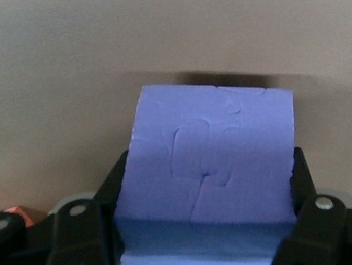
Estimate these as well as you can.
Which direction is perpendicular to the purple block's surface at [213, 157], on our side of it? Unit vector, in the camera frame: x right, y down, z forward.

(-0.07, -0.59, -0.81)

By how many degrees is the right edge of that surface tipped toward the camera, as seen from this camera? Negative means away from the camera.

0

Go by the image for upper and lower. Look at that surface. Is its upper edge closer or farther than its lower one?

Farther

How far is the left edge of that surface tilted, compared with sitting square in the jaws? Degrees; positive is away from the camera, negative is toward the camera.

-3

